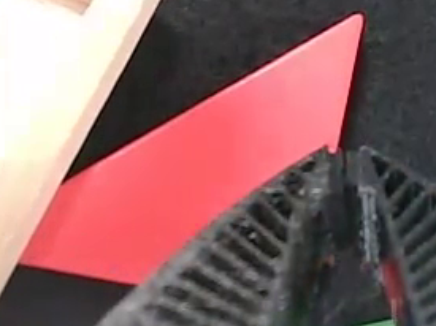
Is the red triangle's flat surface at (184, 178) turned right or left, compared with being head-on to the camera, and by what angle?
3° left
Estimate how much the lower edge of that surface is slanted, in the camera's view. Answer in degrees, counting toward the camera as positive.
9
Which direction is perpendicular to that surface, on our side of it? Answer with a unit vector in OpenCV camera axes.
(-0.01, -0.17, -0.99)
